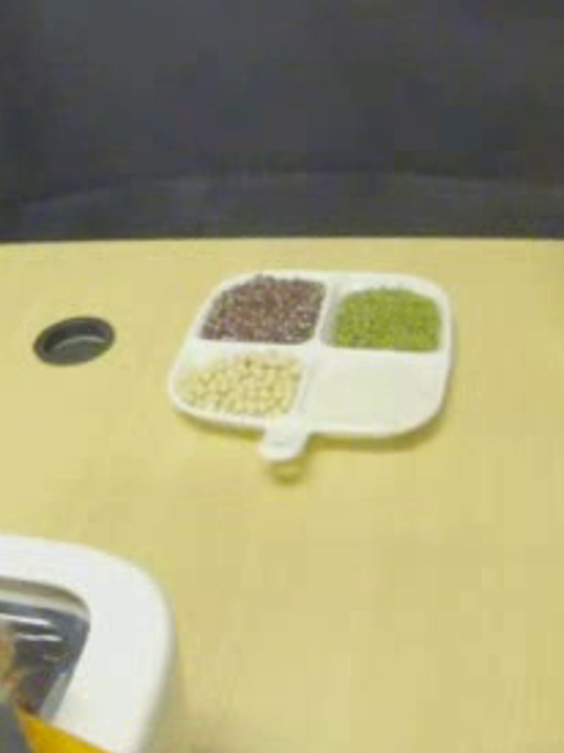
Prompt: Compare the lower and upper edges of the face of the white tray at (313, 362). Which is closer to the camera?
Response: Lower

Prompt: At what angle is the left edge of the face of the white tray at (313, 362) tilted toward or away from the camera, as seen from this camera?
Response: Away by 4 degrees

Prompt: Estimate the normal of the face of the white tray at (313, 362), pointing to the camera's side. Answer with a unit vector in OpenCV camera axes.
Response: (-0.07, -0.78, -0.62)

